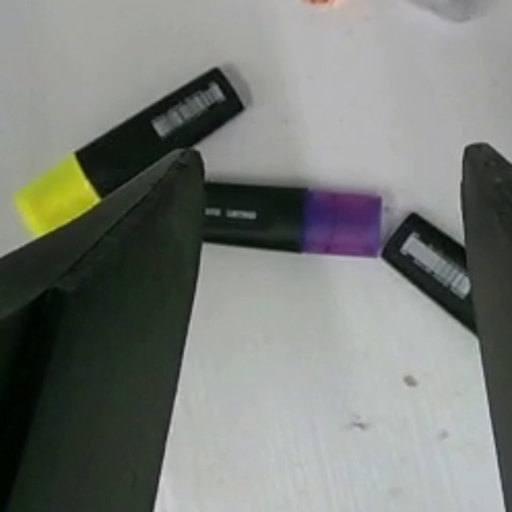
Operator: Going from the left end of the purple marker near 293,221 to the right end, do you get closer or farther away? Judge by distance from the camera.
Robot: closer
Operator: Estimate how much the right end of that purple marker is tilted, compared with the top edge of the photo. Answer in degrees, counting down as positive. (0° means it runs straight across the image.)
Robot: 7
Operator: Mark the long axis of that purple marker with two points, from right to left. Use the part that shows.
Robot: 385,231 and 201,210
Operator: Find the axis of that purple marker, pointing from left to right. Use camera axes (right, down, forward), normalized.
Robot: (0.97, 0.13, -0.20)
